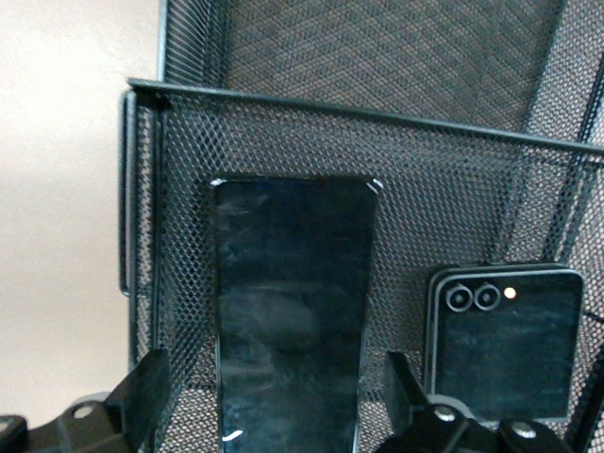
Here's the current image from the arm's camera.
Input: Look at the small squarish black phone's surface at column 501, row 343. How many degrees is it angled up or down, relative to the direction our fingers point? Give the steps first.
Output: Normal (right, down, forward): (0.02, 0.19, -0.98)
Fingers: (0.00, -0.11, 0.99)
Result: down by 4 degrees
